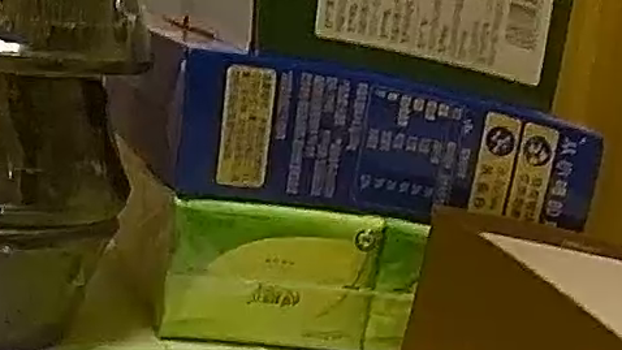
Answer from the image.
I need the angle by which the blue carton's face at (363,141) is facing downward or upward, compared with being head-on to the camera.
15 degrees down
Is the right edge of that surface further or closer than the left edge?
Further
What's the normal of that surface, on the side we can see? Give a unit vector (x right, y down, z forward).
(0.35, 0.26, -0.90)
